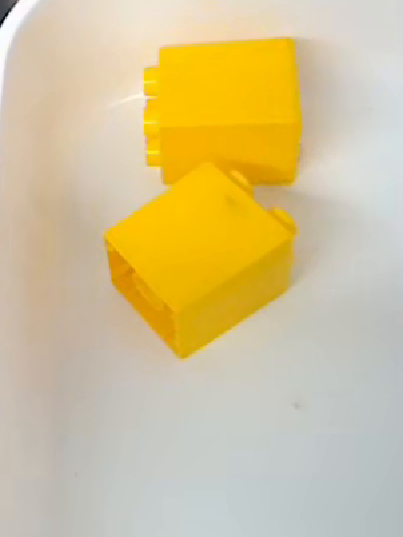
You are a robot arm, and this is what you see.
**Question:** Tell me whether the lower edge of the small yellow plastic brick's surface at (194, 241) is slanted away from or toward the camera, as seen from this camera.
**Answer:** toward

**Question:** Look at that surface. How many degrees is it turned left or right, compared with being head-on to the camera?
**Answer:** left by 1 deg

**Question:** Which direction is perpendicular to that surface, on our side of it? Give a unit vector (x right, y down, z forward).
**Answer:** (0.00, -0.46, -0.89)

